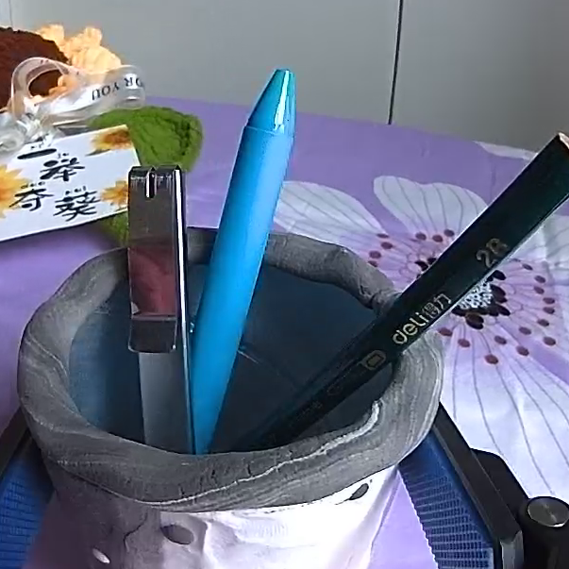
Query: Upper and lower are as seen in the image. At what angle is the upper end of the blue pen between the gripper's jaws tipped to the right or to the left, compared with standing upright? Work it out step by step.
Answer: Ends: upper x=283, y=68; lower x=191, y=452
Axis, lower to upper (right, down, forward): x=0.24, y=-0.95, z=-0.17
Up: x=0.06, y=-0.81, z=-0.59
Result: 14° to the right
